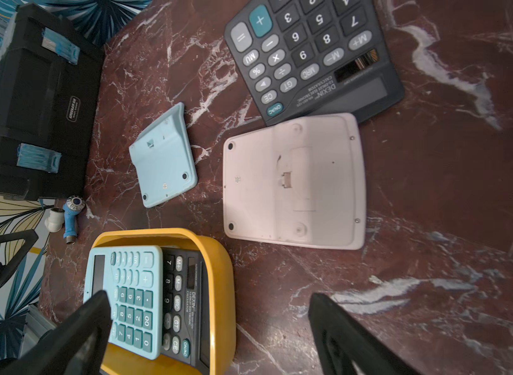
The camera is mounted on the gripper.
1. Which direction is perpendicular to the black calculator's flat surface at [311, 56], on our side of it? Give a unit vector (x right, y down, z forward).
x=-0.13, y=0.48, z=-0.87
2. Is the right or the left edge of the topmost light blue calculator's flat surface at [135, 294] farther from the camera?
Left
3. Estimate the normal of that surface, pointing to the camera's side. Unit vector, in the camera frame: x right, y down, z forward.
x=-0.37, y=-0.17, z=-0.91
